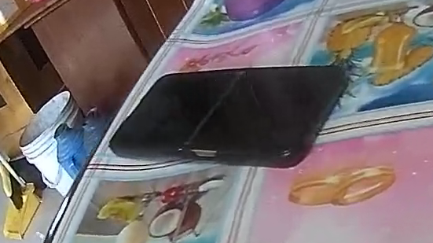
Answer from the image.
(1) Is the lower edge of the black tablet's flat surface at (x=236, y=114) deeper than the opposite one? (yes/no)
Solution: No
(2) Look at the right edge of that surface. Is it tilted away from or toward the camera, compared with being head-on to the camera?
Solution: Toward
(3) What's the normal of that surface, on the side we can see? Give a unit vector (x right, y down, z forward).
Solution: (-0.44, -0.72, -0.54)
